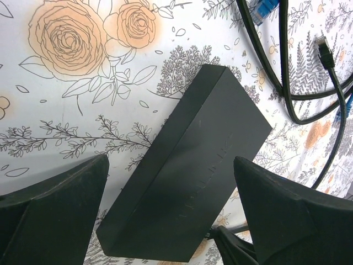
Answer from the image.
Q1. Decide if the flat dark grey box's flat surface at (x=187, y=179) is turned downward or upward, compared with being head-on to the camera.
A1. Down

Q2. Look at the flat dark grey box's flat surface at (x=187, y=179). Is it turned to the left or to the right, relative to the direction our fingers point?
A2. Right

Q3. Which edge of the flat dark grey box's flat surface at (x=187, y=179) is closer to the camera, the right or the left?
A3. Left

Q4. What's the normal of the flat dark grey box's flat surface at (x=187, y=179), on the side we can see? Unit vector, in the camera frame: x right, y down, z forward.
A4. x=0.55, y=0.31, z=-0.77

